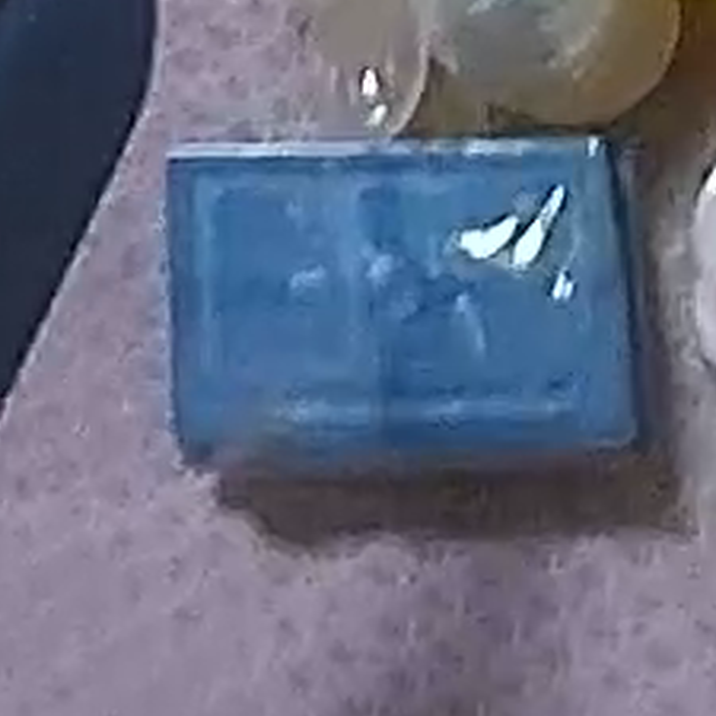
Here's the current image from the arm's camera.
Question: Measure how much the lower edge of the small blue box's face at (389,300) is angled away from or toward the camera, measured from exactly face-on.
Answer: 5 degrees toward

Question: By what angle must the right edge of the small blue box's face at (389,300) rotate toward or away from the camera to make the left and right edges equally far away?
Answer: turn it 12 degrees away from the camera

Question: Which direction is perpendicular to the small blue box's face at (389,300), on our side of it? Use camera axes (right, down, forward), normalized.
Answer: x=-0.23, y=-0.05, z=-0.97

